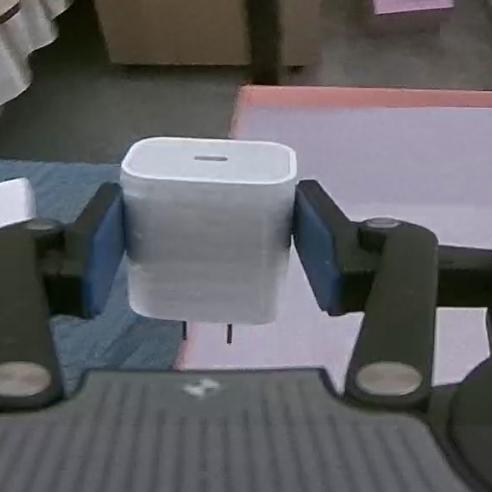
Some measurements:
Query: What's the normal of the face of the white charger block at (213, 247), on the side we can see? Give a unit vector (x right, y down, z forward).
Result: [-0.04, 0.63, -0.78]
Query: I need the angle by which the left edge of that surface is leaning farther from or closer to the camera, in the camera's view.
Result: 6° farther from the camera.
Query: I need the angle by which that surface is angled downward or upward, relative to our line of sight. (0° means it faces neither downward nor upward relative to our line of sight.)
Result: 39° downward.
